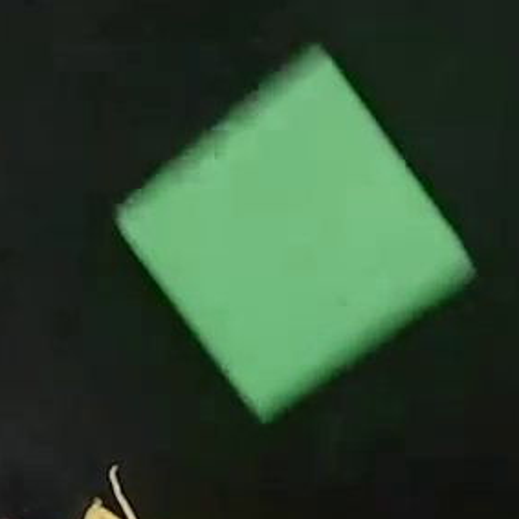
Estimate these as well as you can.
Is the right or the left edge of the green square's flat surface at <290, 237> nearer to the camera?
the left edge
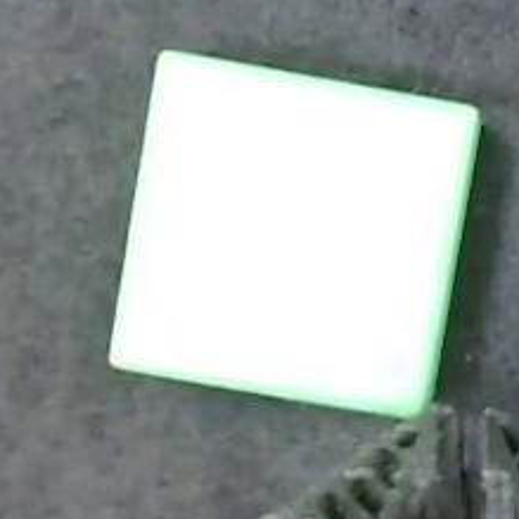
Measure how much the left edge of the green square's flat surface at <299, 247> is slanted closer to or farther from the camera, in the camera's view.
farther from the camera by 12°
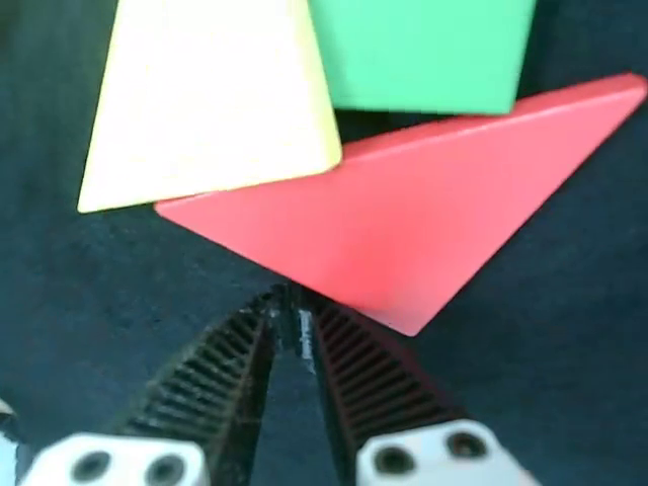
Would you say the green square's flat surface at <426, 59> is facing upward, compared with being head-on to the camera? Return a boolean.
false
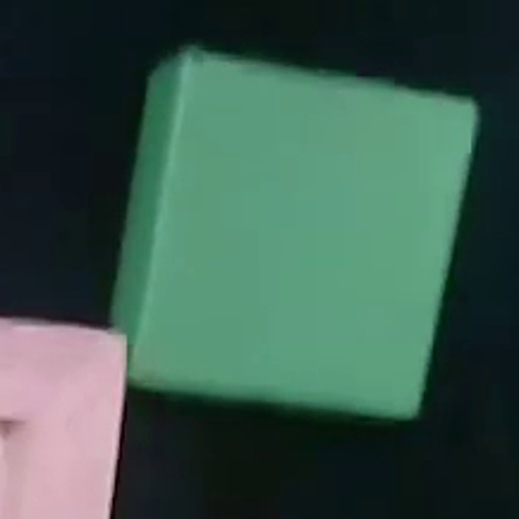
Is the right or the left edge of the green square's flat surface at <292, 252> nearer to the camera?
the left edge
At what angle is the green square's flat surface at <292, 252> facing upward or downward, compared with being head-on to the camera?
0°
